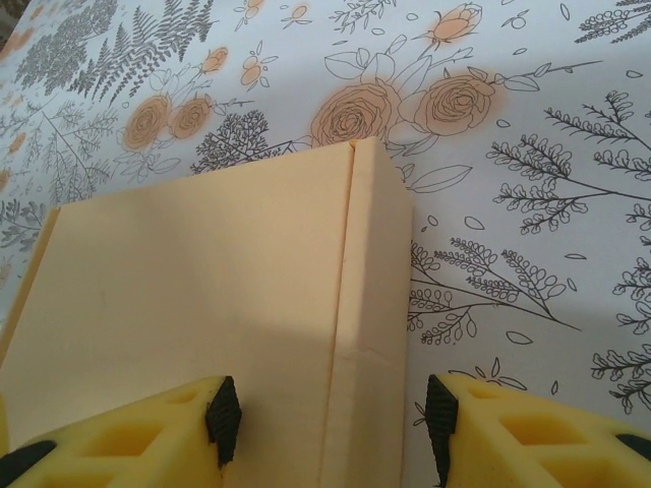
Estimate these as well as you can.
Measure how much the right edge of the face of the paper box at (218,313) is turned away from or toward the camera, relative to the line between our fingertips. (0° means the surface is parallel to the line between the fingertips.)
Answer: 26° toward
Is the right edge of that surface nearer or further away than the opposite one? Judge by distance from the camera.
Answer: nearer
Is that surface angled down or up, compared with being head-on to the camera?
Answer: up
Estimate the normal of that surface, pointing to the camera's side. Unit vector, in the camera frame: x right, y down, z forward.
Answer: x=-0.46, y=-0.32, z=-0.83
